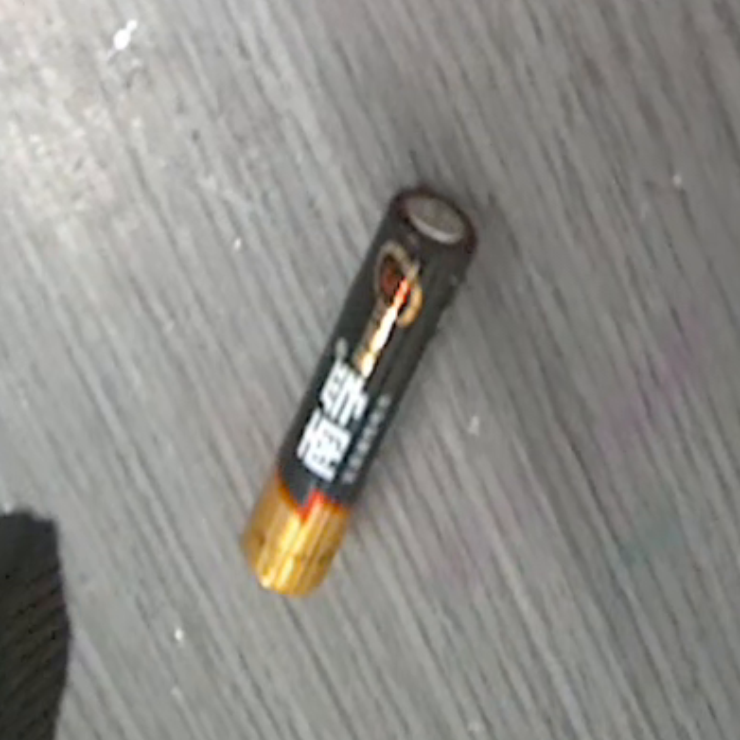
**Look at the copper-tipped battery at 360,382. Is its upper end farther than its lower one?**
No.

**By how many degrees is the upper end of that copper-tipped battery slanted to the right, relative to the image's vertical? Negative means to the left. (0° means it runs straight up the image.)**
24

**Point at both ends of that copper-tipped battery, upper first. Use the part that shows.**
441,196 and 269,588

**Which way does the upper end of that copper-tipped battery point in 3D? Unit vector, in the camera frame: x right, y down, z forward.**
x=0.37, y=-0.76, z=-0.54

